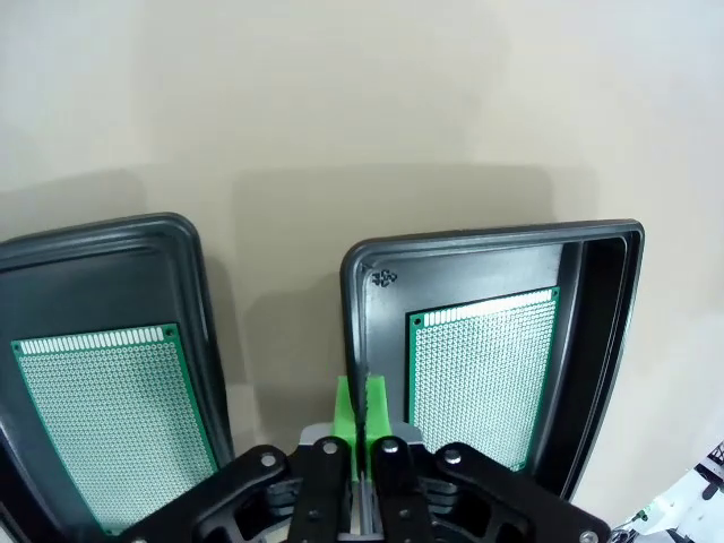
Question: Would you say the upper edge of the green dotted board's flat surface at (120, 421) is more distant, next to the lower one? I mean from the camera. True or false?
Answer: false

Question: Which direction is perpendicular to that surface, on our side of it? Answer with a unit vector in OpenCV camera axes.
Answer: [0.28, 0.29, -0.92]

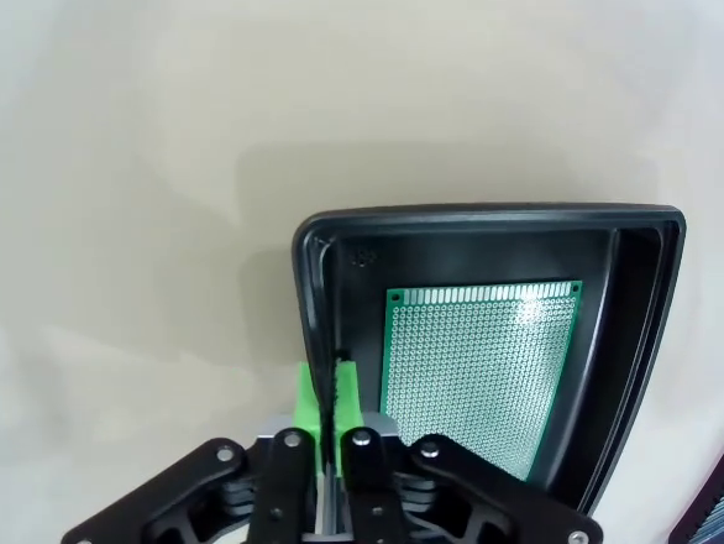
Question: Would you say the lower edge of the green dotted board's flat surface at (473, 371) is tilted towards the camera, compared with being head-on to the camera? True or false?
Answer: false

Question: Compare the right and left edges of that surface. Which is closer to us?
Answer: the left edge

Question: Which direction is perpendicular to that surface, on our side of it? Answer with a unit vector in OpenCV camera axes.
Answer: [0.10, 0.37, -0.92]

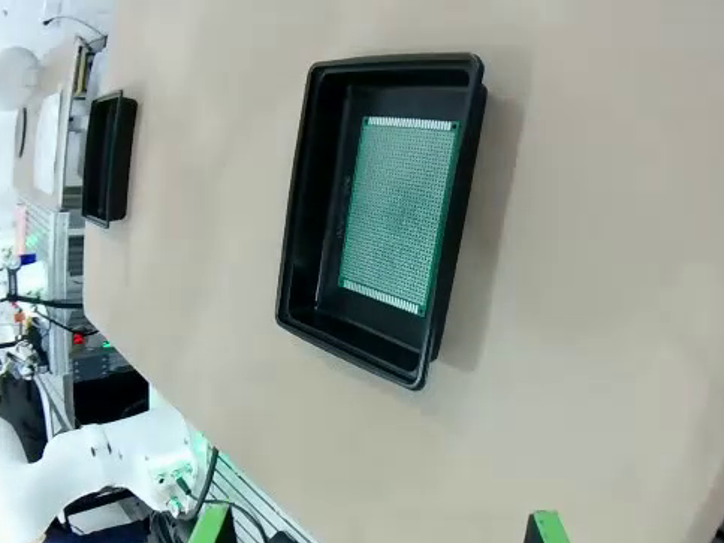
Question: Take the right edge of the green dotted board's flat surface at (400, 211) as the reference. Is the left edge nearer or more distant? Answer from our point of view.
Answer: more distant

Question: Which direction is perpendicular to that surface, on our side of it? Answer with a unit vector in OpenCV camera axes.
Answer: [-0.71, 0.02, -0.70]

